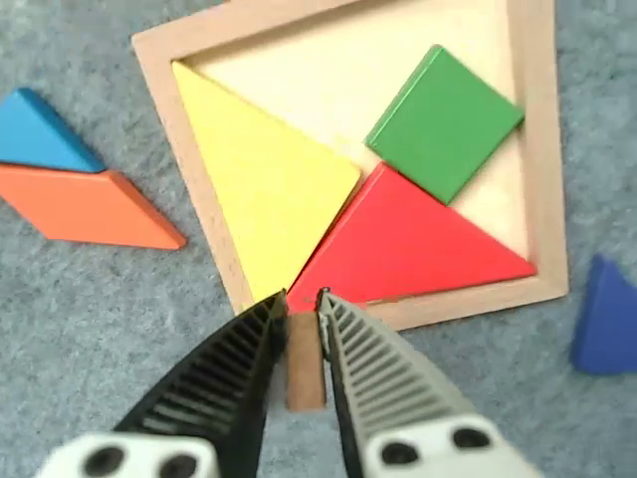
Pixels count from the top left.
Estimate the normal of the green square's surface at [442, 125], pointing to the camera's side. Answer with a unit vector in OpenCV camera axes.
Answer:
(-0.04, 0.37, -0.93)
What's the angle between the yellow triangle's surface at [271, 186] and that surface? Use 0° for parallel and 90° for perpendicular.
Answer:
1°
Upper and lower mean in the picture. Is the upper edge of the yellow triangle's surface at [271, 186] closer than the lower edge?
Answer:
Yes
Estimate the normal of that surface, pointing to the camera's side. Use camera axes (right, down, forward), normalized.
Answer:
(-0.05, 0.37, -0.93)
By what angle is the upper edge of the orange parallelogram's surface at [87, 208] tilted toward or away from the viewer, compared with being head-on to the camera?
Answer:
24° toward
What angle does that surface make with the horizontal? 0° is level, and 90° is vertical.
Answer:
3°
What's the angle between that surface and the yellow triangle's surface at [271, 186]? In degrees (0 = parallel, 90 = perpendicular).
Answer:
3°
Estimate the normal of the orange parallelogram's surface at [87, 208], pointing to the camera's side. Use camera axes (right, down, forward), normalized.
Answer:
(-0.05, 0.41, -0.91)
